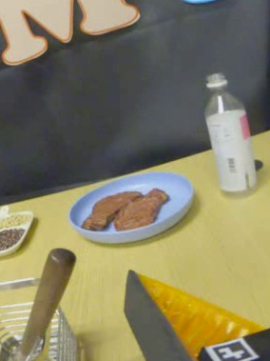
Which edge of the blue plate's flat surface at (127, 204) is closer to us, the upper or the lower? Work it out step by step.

Normal (right, down, forward): (-0.28, -0.86, -0.42)
Result: Lower.

